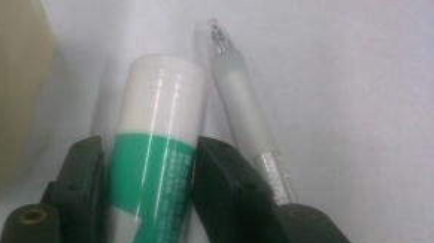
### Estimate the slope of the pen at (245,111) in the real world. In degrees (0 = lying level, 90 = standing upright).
2 degrees

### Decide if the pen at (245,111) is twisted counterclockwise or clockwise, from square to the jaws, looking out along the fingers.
counterclockwise

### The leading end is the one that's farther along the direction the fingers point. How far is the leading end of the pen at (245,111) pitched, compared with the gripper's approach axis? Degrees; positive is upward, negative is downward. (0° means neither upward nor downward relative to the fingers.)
55

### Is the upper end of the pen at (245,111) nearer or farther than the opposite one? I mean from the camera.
farther

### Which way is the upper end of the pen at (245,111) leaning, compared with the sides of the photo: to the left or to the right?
to the left

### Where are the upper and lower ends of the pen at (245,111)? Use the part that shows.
(208,21) and (283,205)

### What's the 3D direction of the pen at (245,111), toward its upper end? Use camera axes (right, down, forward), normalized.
[-0.34, -0.90, 0.27]

